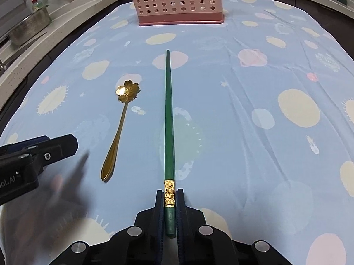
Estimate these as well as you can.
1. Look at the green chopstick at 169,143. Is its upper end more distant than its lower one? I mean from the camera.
Yes.
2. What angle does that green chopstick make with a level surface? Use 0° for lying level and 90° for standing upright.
3 deg.
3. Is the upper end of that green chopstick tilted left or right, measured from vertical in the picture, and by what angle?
Left by 1 deg.
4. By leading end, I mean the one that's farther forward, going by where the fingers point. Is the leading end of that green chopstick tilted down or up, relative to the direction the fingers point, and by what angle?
Up by 42 deg.
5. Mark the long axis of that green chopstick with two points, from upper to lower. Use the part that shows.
168,50 and 170,238
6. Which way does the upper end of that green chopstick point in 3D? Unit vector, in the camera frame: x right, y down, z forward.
x=-0.03, y=-0.78, z=0.62
